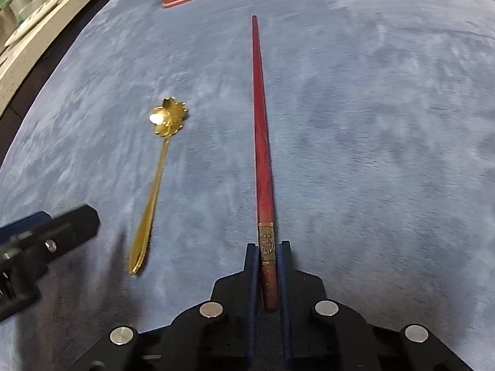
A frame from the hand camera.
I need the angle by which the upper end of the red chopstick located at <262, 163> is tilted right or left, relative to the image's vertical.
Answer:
left by 3 degrees
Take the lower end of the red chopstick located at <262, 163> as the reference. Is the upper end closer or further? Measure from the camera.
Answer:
further
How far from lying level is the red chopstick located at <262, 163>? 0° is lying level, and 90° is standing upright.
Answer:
2 degrees
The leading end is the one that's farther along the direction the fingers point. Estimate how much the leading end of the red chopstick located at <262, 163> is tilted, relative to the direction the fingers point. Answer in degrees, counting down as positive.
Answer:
-44
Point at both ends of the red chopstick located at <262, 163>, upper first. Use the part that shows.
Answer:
<254, 16> and <272, 310>
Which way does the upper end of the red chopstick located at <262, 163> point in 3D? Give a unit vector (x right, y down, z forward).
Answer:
[-0.02, -0.86, 0.51]
